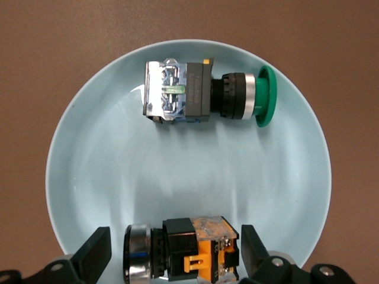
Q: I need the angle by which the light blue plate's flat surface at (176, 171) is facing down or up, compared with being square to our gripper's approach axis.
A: 3 degrees up
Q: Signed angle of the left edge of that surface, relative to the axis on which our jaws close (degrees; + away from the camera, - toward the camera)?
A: -2
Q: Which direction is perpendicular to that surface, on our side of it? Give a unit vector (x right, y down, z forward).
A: x=0.02, y=0.02, z=-1.00
